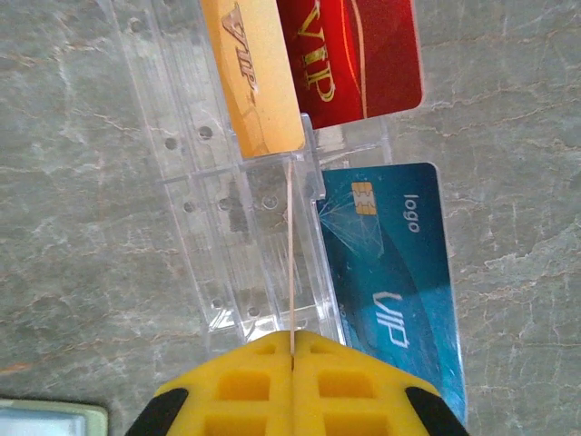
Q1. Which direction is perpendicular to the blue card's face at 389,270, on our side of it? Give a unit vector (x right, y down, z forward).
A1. [-0.76, 0.30, -0.58]

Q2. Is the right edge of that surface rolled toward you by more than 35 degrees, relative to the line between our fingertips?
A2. Yes

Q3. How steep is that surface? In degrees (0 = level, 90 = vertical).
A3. 53 degrees

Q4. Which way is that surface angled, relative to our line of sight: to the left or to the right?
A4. Left

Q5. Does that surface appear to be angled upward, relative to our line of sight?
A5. No

